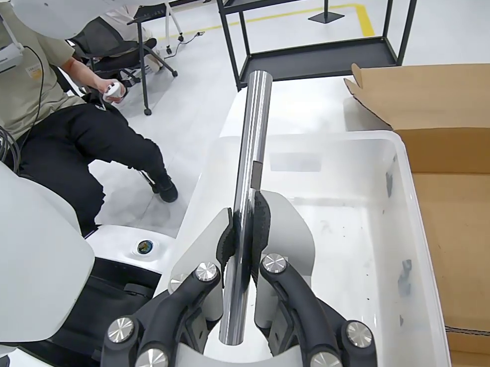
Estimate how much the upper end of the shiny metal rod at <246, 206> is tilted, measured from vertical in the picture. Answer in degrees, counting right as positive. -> 6
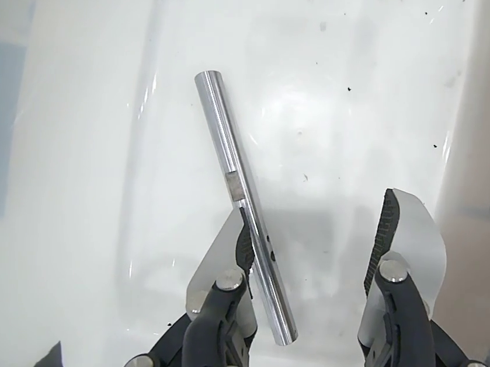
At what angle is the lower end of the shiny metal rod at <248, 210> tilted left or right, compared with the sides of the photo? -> right by 17 degrees
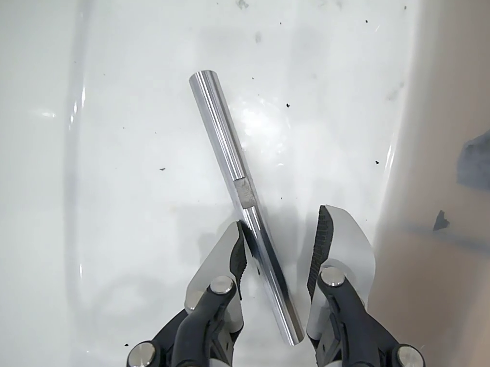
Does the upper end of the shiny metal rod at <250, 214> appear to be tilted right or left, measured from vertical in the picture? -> left
